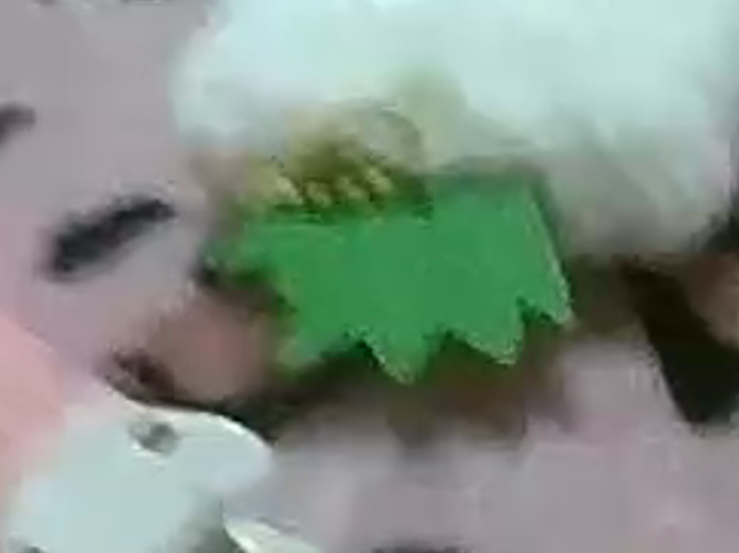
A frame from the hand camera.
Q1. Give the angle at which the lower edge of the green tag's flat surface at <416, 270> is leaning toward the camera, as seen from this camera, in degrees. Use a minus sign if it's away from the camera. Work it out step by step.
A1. Normal (right, down, forward): (-0.31, -0.39, -0.87)
Result: 24

